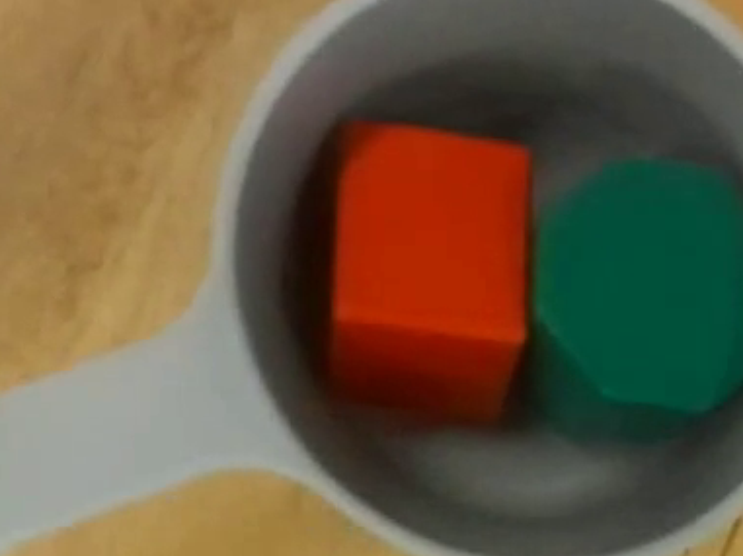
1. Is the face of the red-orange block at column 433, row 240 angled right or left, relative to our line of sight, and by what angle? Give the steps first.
Normal (right, down, forward): [0.08, -0.37, -0.92]
Result: 7 deg right.
